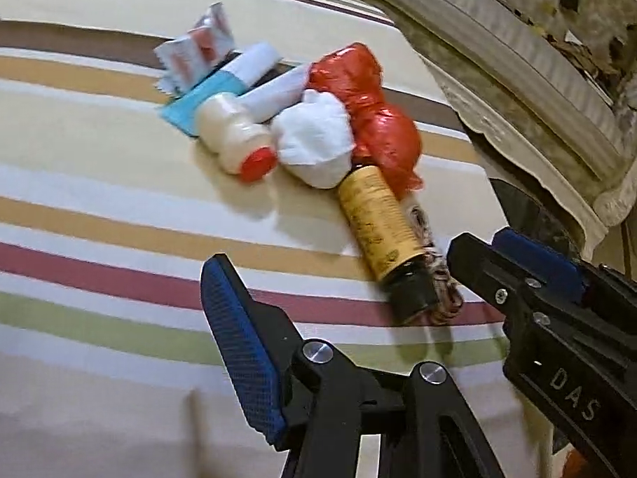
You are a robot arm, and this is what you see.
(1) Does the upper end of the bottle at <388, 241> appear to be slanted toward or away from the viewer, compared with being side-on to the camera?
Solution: away
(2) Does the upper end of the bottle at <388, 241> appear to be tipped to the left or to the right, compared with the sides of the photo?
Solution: left
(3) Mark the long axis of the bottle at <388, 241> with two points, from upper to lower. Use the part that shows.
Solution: <349, 166> and <421, 317>
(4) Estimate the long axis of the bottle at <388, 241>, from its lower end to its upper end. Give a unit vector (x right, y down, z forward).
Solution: x=-0.41, y=-0.85, z=0.32
